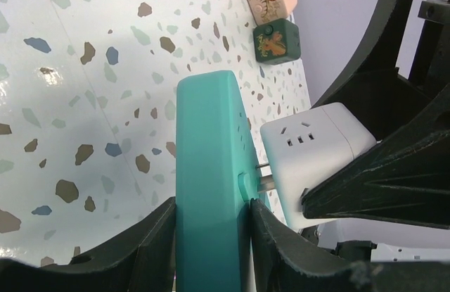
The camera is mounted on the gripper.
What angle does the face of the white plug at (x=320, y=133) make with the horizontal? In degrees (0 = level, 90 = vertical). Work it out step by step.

Normal (right, down, forward): x=-0.35, y=-0.76, z=-0.54
Up: x=0.80, y=-0.06, z=-0.59
Result: 85°

